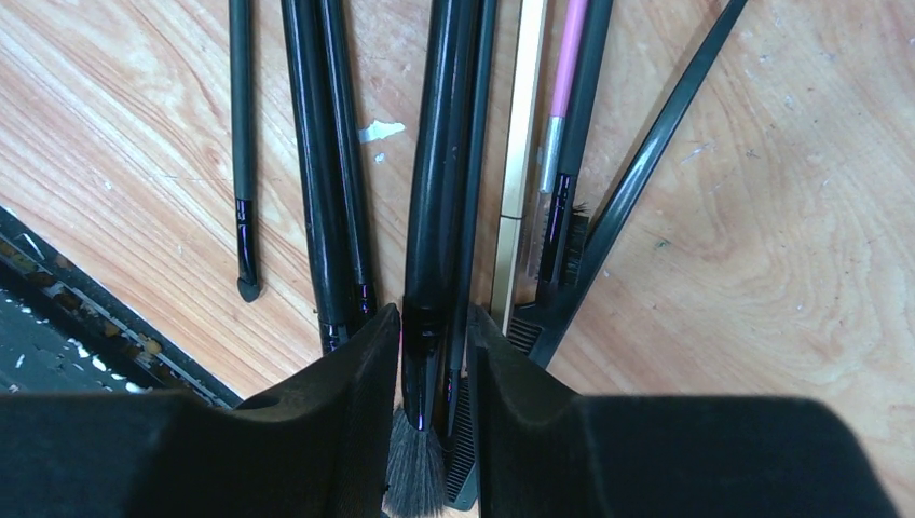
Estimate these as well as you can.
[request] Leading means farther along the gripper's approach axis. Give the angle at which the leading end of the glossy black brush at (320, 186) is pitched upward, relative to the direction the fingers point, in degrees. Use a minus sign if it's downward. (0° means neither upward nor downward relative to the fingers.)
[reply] 64
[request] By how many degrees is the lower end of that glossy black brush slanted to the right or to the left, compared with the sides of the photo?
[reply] Right by 7°
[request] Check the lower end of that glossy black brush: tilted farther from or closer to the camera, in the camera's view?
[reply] Farther
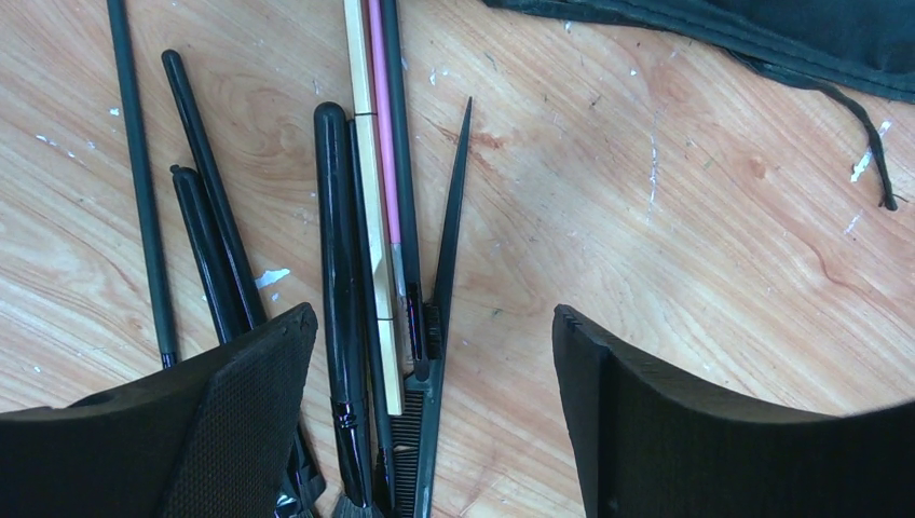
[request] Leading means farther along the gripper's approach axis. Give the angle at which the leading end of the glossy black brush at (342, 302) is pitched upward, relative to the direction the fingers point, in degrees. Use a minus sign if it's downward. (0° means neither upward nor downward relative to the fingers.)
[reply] 54
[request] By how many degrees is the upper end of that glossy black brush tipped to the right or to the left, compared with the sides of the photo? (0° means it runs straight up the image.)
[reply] Left by 4°
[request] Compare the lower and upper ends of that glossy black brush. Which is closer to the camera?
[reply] Upper
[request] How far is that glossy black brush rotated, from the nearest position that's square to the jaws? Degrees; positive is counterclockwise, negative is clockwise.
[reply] 1
